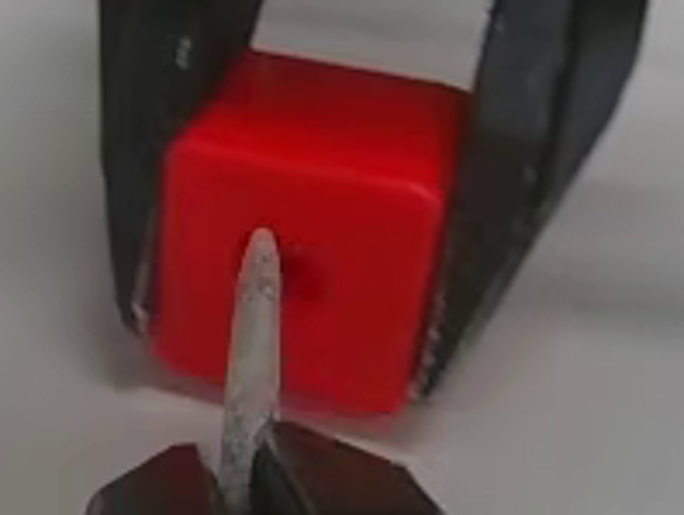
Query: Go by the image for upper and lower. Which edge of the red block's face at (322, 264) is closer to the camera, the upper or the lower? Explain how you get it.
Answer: Normal (right, down, forward): x=-0.18, y=0.42, z=-0.89
Result: upper
